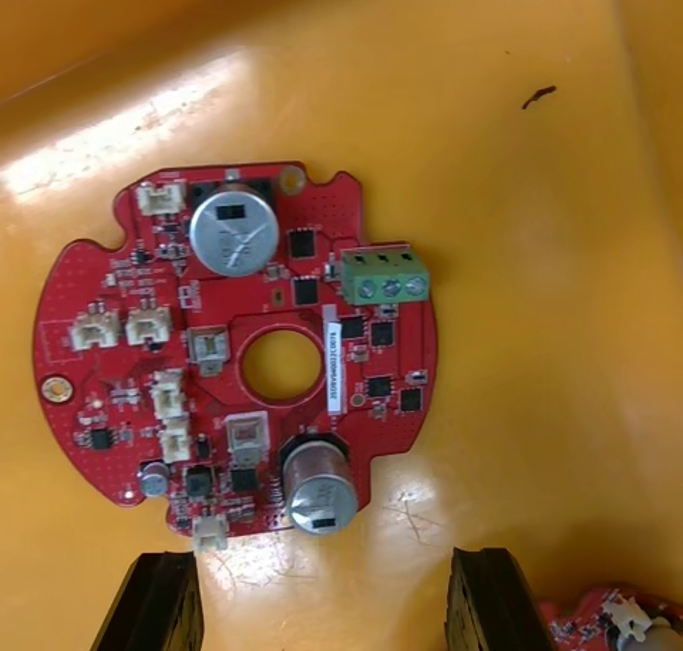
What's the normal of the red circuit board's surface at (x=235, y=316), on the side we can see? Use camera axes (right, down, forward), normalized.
(0.17, 0.33, -0.93)
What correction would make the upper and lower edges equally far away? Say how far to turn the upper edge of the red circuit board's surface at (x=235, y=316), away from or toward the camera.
Turn it away from the camera by 18 deg.
